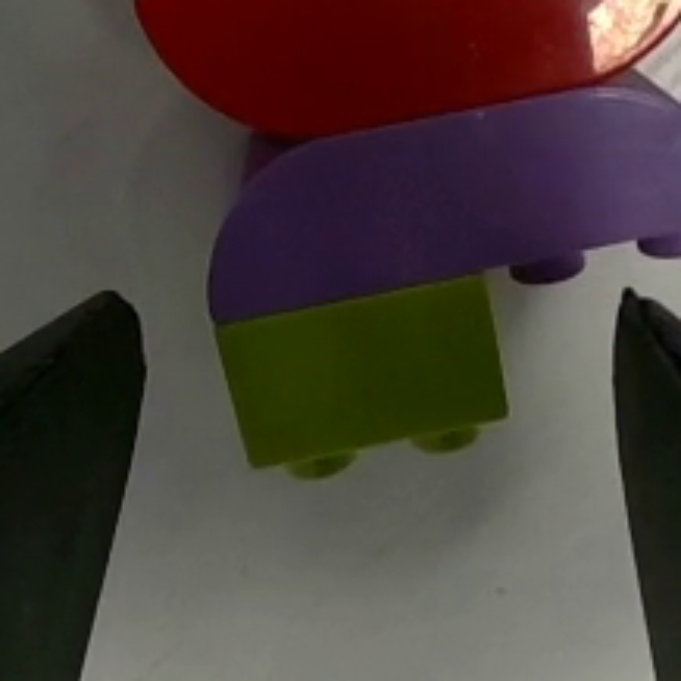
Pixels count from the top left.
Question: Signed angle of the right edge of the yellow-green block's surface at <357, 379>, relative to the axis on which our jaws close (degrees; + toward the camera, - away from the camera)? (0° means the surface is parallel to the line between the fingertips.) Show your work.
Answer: Normal (right, down, forward): x=0.01, y=0.40, z=-0.92
Line between the fingertips: x=1.00, y=0.01, z=-0.07
Result: -5

